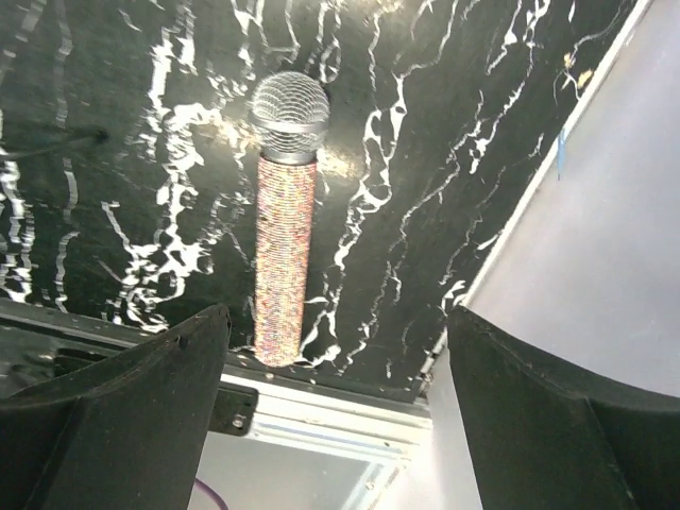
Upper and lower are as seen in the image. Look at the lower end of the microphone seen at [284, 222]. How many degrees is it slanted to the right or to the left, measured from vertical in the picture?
Left by 4 deg
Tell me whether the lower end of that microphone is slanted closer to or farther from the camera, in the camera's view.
Farther
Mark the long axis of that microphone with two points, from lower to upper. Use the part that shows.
[273, 367] and [295, 71]
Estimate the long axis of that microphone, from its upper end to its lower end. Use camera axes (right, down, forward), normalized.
(-0.14, 0.81, 0.57)
